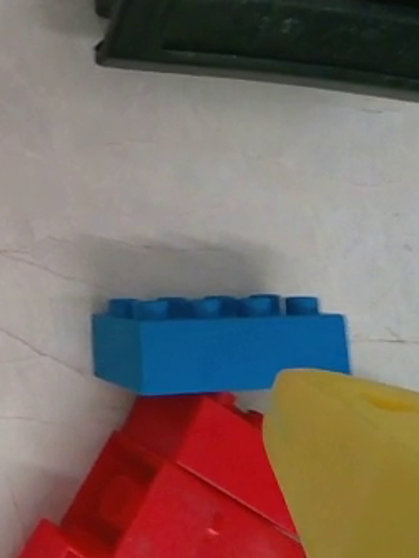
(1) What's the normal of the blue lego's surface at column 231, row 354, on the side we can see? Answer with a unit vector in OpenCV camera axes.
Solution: [0.53, 0.00, -0.85]
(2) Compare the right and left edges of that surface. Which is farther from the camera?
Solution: Right.
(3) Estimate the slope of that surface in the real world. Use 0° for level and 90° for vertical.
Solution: 1 degree.
